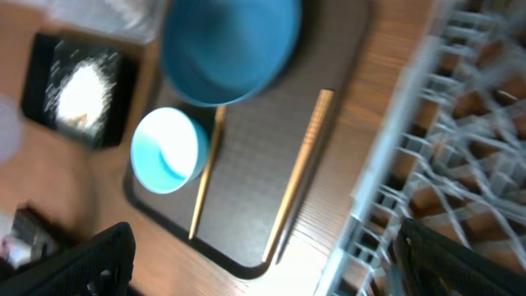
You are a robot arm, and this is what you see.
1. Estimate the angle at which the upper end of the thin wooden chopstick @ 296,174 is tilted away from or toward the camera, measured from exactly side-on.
10 deg toward
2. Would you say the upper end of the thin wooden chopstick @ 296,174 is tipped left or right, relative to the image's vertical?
Right
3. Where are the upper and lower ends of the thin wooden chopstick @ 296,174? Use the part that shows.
327,89 and 264,262
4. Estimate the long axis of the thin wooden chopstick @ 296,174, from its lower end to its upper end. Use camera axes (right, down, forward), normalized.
(0.32, -0.94, -0.10)
